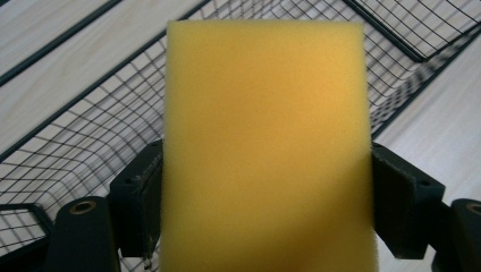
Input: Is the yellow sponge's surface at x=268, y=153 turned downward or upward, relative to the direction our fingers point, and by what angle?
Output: Up by 21 degrees.
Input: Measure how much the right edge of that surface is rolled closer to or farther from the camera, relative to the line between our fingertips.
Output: Farther by 2 degrees.
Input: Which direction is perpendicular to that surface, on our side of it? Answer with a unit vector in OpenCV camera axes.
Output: [0.03, -0.06, -1.00]
